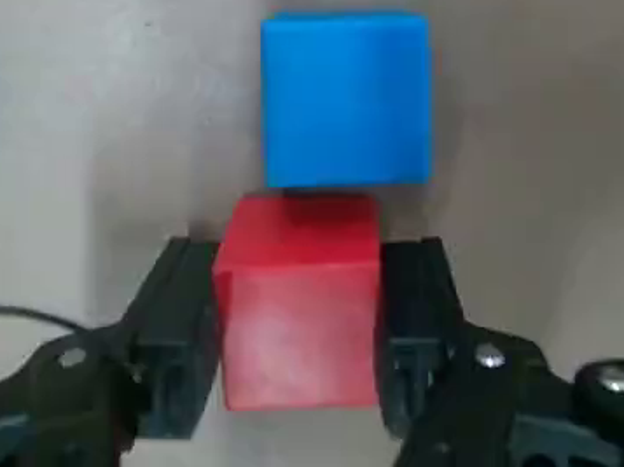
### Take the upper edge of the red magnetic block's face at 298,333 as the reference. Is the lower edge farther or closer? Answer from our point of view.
Farther.

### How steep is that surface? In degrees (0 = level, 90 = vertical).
3 deg.

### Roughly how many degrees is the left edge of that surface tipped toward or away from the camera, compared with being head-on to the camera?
4 deg away from the camera.

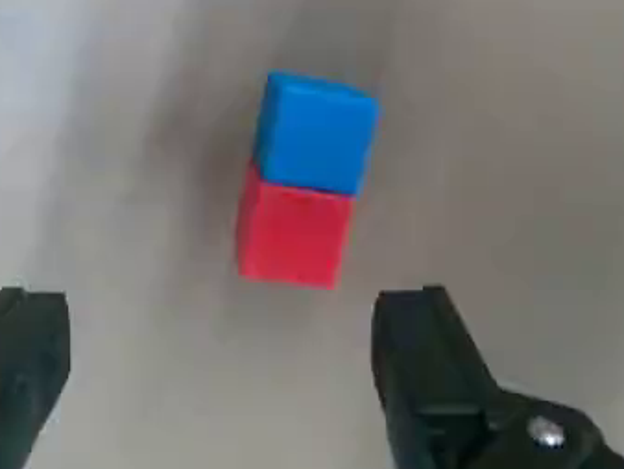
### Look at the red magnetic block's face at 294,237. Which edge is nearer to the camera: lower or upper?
The upper edge.

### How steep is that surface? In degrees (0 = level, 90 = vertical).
2 deg.

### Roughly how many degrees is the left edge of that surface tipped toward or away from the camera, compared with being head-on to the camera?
9 deg toward the camera.

